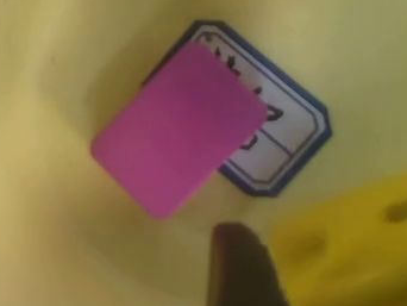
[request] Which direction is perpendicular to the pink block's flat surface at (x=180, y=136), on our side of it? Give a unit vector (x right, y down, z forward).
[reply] x=0.05, y=0.09, z=-0.99
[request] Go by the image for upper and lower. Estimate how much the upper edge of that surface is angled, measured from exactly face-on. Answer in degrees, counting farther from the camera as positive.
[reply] -4
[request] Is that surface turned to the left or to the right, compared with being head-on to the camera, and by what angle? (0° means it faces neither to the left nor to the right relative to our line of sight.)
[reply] To the right by 1°
